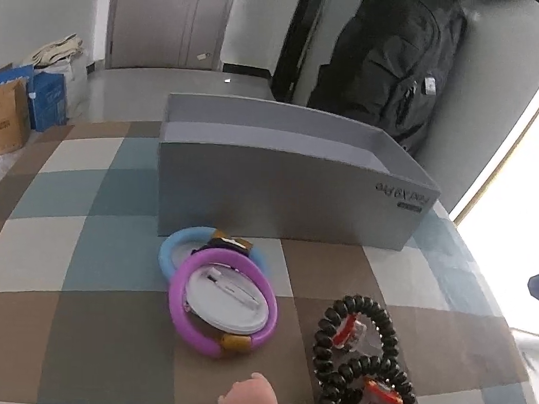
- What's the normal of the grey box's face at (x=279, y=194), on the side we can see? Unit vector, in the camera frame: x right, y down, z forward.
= (0.20, 0.58, -0.79)
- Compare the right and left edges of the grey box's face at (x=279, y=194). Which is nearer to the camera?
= Left.
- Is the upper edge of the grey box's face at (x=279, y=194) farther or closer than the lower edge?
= Closer.
